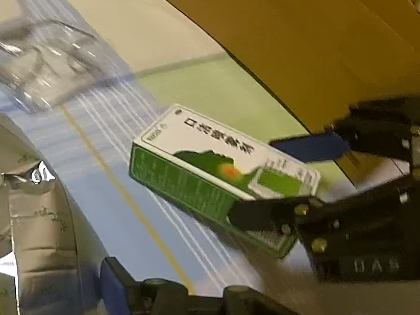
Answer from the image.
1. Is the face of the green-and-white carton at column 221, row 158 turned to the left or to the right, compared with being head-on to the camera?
right
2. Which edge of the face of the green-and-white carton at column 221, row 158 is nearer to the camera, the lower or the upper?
lower
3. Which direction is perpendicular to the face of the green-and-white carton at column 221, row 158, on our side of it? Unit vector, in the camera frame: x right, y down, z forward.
[0.19, -0.71, -0.68]
